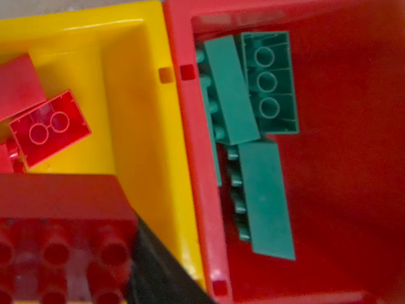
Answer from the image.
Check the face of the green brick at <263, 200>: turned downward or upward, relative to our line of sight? downward
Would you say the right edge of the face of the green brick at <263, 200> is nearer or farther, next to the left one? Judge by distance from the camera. farther
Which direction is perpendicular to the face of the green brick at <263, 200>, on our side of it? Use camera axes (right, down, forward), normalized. [0.23, 0.21, -0.95]
